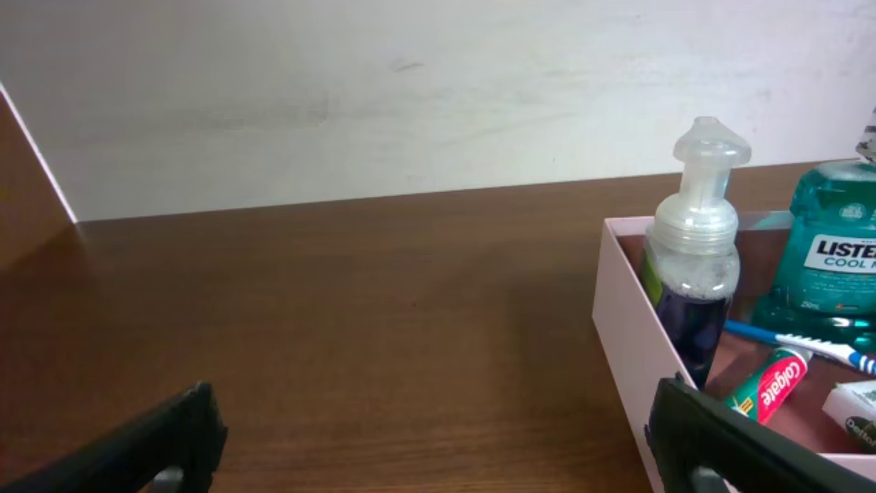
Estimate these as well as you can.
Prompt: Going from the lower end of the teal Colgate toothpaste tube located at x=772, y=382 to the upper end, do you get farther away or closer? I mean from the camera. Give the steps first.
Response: Ends: upper x=803, y=347; lower x=741, y=415
Axis, lower to upper (right, down, forward): (0.81, -0.34, 0.48)
Result: farther away

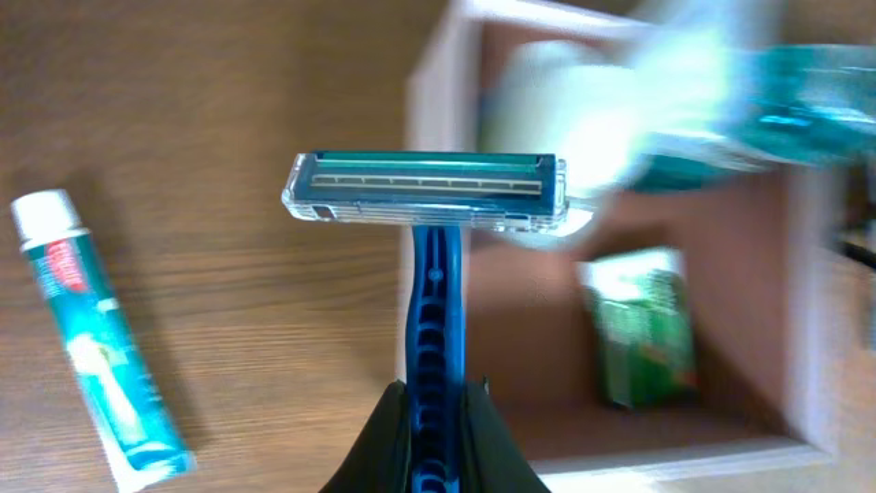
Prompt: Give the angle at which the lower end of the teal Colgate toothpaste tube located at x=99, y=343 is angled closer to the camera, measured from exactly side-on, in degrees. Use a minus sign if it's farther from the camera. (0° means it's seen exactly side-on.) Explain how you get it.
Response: Ends: lower x=159, y=488; upper x=36, y=192
Axis, upper to lower (right, down, forward): (0.29, 0.95, 0.12)
Result: -5

